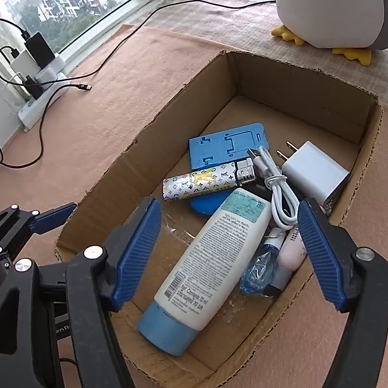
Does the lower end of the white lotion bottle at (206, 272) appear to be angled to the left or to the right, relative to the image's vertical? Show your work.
Ends: lower (157, 346); upper (253, 193)
Result: Left
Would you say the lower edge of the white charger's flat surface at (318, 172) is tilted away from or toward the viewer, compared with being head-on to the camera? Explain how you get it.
Normal (right, down, forward): (-0.33, -0.38, -0.87)
Result: Toward
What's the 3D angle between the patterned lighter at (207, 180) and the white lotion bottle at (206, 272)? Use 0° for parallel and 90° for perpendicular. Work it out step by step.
Ends: right (254, 168); left (161, 191)
Axis, left to right (right, down, forward): (0.95, -0.23, -0.23)
Other ends: upper (253, 193); lower (157, 346)
Other axis, lower to upper: (0.54, -0.82, 0.21)
Result: 50 deg
